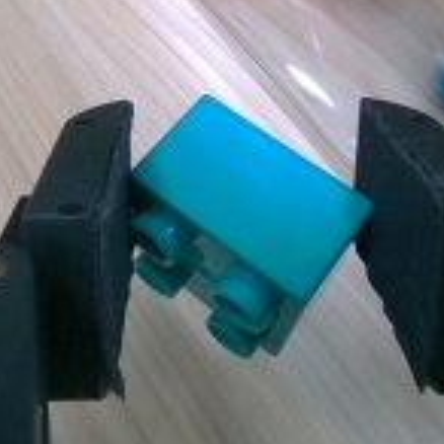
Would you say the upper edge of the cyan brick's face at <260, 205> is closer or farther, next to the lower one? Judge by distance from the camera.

farther

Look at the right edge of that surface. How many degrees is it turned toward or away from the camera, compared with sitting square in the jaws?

3 degrees away

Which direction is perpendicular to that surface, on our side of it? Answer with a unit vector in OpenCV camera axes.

[0.11, -0.35, -0.93]

